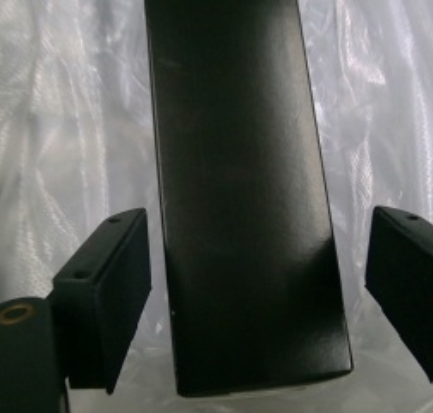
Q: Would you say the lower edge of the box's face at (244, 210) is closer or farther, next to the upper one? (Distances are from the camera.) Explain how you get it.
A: Normal (right, down, forward): [0.06, -0.16, -0.99]
Result: closer
